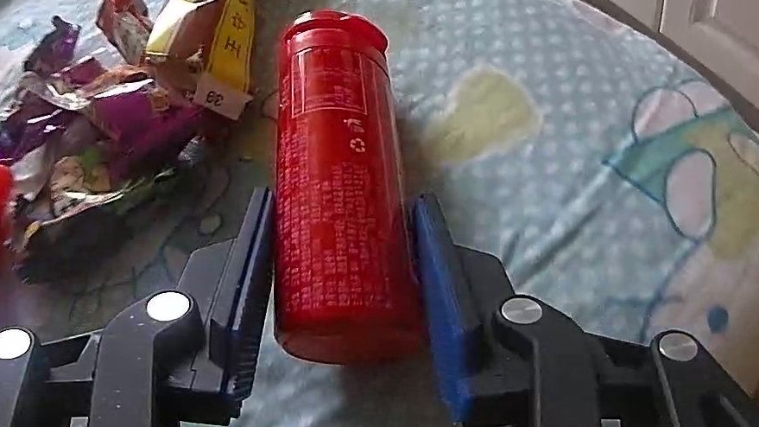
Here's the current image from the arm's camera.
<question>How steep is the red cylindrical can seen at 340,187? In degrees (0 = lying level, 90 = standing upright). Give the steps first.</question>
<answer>Ends: upper 328,10; lower 353,363
Axis, lower to upper (right, down, forward): x=-0.10, y=-0.87, z=0.49
Up: x=-0.20, y=-0.49, z=-0.85
Result: 1°</answer>
